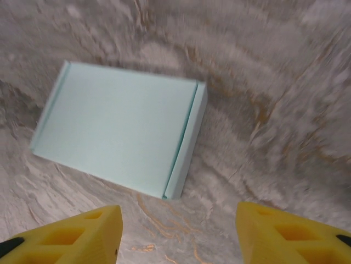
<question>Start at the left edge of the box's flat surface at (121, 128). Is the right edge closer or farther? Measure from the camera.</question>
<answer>closer</answer>
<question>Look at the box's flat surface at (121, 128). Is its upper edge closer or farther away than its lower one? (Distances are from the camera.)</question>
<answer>farther away</answer>
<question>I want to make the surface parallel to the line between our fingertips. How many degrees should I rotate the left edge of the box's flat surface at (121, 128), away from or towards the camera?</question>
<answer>turn it 13 deg towards the camera</answer>
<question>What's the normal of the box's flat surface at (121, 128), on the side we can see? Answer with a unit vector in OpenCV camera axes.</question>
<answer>x=-0.24, y=-0.25, z=-0.94</answer>
